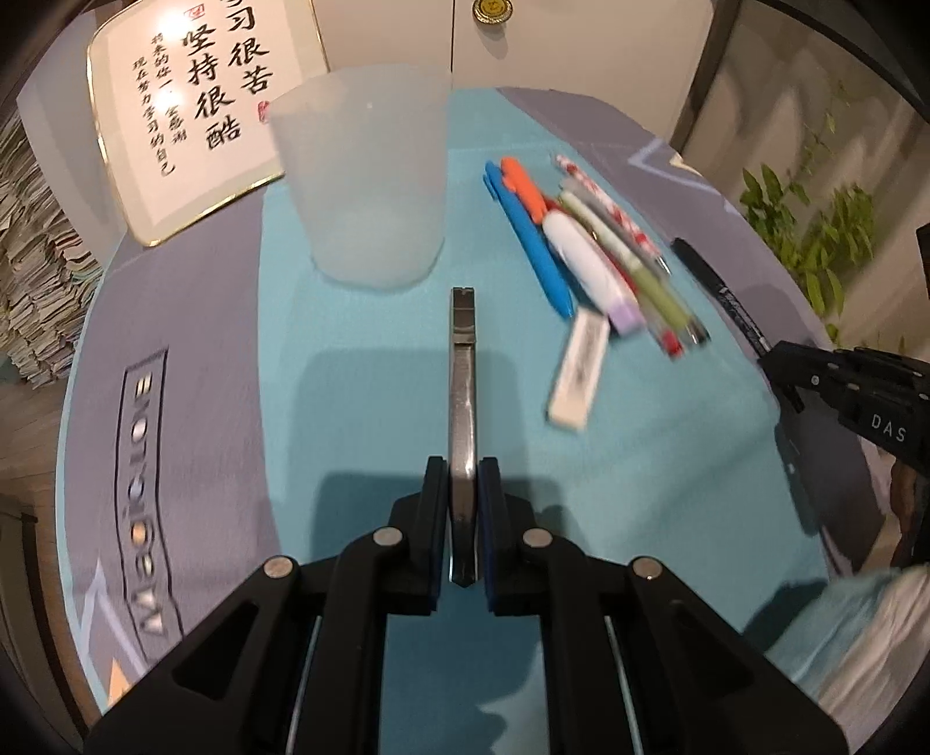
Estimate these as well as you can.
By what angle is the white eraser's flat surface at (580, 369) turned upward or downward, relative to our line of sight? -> 28° up
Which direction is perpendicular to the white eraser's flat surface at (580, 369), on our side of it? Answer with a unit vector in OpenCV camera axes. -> x=0.06, y=-0.43, z=-0.90
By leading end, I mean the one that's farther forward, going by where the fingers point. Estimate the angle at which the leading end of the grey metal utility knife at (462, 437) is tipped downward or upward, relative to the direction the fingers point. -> 55° up
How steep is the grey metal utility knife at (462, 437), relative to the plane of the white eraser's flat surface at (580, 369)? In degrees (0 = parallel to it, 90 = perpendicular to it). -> 6°
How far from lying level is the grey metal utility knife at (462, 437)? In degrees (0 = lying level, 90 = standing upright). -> 8°
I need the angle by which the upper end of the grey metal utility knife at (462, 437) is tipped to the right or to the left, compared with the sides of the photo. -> 0°
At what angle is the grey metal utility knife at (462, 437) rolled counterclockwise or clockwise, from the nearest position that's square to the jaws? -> 0°
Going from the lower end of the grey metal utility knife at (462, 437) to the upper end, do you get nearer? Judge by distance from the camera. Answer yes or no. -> No
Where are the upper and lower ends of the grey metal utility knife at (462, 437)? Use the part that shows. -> (463, 287) and (462, 587)
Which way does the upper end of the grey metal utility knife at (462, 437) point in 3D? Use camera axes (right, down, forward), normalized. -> x=0.00, y=-0.94, z=0.34
